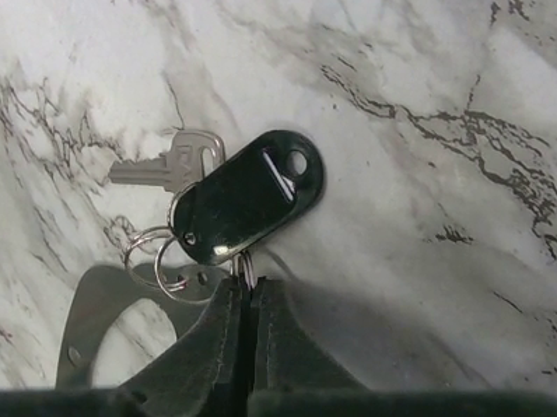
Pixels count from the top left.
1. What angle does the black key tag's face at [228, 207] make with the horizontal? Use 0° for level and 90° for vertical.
5°
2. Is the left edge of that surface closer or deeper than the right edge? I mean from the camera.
deeper
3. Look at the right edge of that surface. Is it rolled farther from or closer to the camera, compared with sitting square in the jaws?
closer
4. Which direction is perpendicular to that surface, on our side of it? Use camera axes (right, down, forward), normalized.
x=-0.54, y=0.18, z=-0.82
